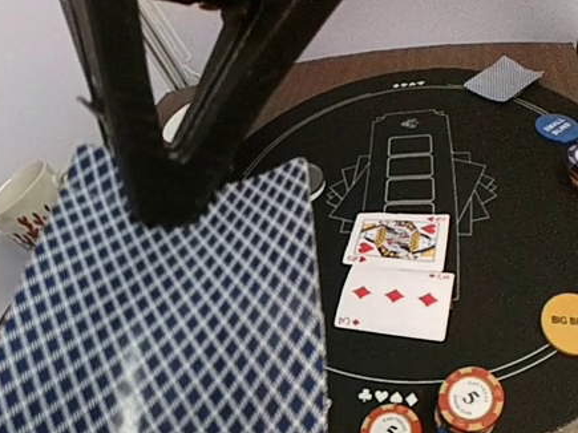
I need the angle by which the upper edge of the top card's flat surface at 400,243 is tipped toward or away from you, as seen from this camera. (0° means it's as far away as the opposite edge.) Away by 43°.
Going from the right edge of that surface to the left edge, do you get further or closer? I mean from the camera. Further.
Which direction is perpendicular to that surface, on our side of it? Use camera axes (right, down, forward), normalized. x=-0.31, y=-0.70, z=-0.64
